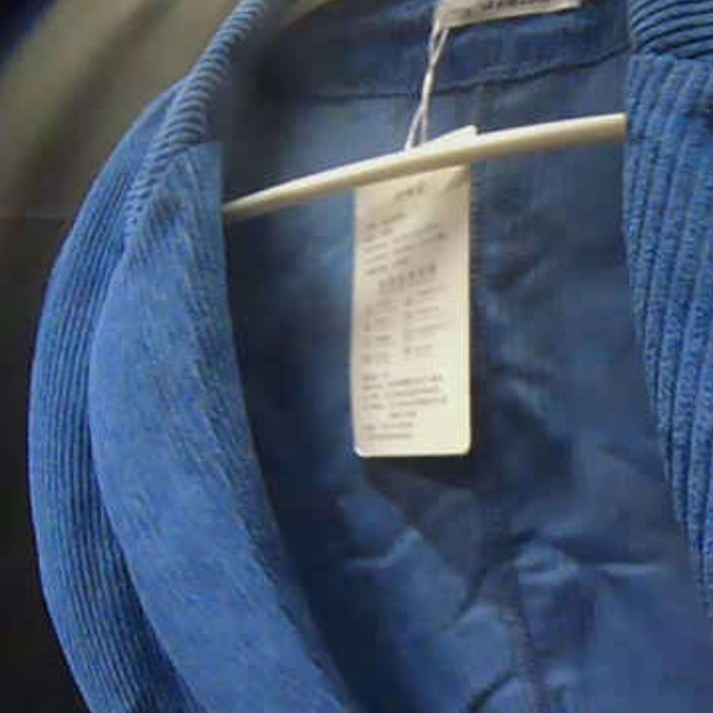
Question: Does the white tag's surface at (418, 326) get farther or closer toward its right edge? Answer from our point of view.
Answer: closer

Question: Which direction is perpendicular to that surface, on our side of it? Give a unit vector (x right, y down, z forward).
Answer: (-0.67, 0.08, -0.73)

